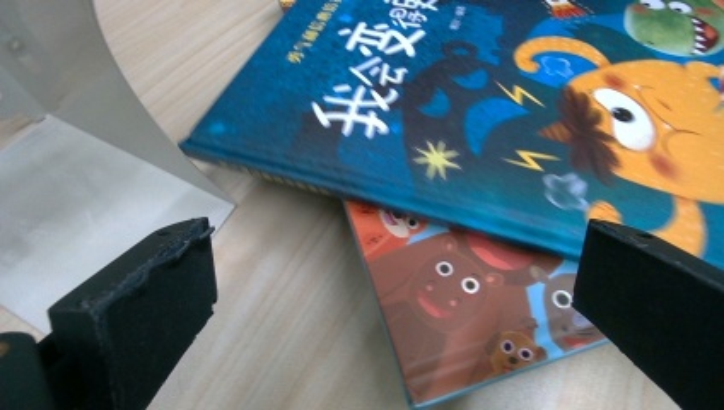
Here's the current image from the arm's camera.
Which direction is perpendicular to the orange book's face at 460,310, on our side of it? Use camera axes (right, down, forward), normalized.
[-0.02, -0.54, -0.84]
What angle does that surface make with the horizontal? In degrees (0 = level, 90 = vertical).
2°
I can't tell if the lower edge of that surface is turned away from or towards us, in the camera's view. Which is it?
towards us
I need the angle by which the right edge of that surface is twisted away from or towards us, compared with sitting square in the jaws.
towards us by 1°
